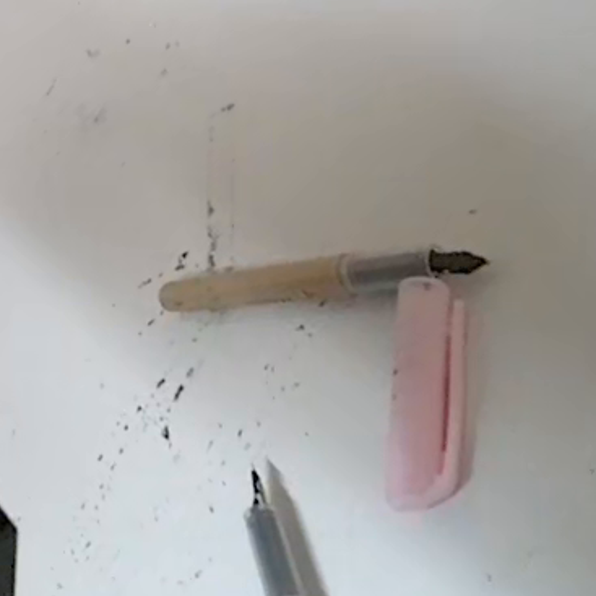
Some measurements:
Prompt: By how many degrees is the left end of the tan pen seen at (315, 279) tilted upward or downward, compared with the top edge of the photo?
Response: down by 7°

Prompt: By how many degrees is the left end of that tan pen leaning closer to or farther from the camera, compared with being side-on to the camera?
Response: farther by 40°

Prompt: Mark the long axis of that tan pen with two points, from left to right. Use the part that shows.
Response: (158, 297) and (486, 258)

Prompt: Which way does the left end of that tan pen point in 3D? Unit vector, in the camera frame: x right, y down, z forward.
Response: x=-0.76, y=0.09, z=0.65

